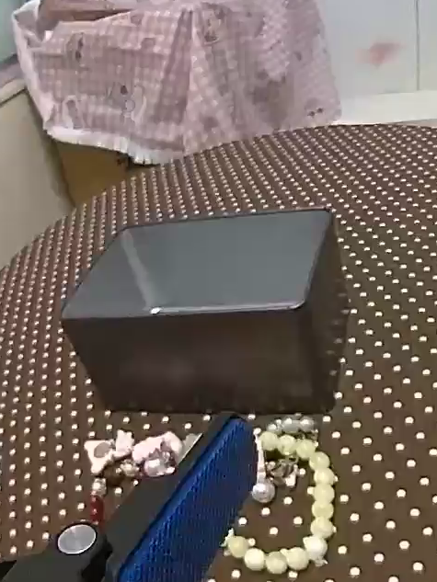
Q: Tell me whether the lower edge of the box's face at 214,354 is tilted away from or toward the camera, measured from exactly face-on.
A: away from the camera
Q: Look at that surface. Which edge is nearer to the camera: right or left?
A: the right edge
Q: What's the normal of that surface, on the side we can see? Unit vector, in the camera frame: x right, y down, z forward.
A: x=-0.29, y=0.59, z=-0.76
